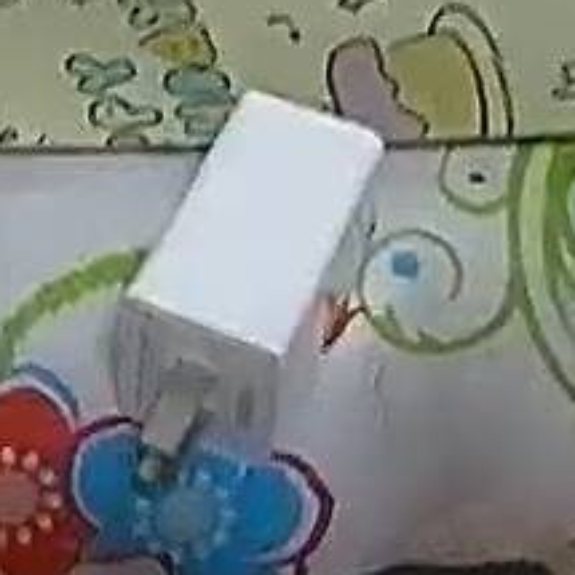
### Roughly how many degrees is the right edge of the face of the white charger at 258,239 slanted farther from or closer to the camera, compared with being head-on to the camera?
6 degrees farther

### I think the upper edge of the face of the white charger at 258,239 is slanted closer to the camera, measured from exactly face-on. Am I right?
no

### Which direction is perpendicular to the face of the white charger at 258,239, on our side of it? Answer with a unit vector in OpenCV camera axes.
x=0.11, y=-0.52, z=-0.85

